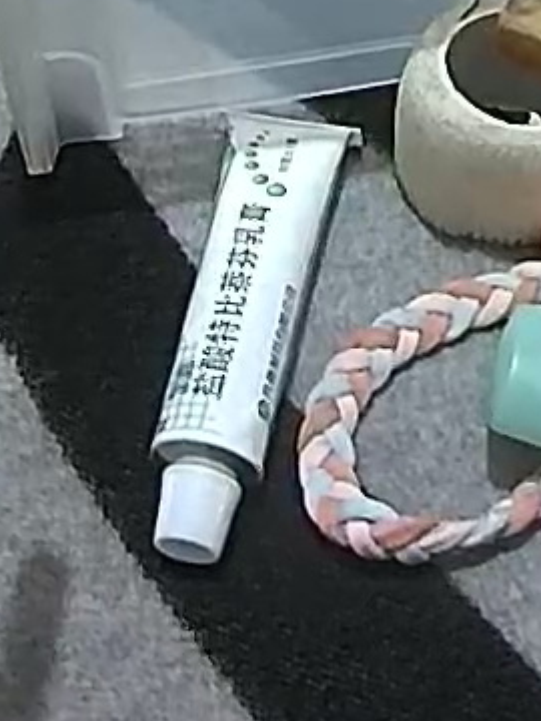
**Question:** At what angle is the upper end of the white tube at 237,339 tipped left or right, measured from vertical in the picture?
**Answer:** 15° right

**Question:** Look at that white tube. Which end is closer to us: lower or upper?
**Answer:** lower

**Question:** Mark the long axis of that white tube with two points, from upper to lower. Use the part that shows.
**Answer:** 298,114 and 179,562

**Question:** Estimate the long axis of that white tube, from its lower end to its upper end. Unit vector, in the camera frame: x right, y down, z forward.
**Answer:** x=0.21, y=-0.84, z=0.51

